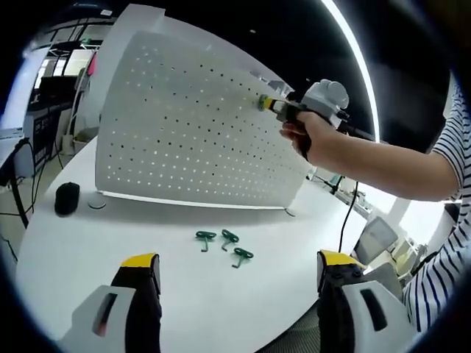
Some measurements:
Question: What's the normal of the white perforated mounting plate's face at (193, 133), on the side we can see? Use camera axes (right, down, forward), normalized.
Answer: (0.46, 0.46, -0.76)

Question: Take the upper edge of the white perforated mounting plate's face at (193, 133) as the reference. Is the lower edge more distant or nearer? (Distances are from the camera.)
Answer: More distant

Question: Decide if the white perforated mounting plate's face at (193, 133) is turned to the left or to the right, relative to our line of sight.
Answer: To the right

